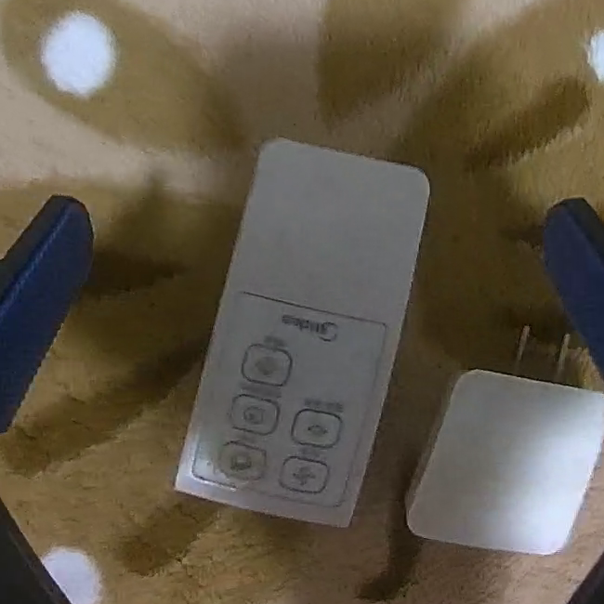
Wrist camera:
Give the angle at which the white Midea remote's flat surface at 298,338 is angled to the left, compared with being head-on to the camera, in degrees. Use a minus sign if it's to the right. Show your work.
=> Normal (right, down, forward): x=0.01, y=0.03, z=-1.00
Result: 0
